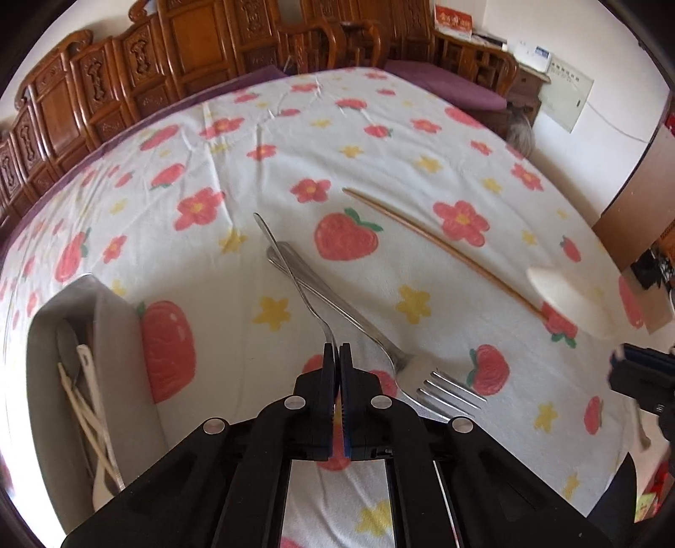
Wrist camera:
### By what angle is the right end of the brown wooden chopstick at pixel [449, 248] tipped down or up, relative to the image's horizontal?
33 degrees down

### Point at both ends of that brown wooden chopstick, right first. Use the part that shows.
[546, 321] and [343, 187]

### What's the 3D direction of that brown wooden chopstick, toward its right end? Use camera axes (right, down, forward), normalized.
[0.78, 0.54, -0.32]

